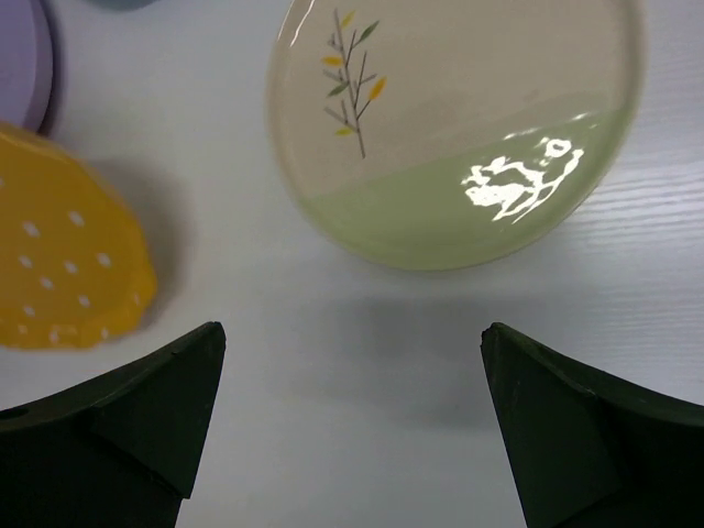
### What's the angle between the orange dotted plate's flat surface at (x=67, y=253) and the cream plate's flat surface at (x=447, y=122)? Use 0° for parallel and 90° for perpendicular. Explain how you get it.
Normal (right, down, forward): [0.04, 0.59, -0.81]
Other normal: [-0.41, 0.05, -0.91]
Result: 41°

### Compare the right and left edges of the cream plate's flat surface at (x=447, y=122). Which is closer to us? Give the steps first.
Normal (right, down, forward): [-0.41, 0.05, -0.91]
Result: right

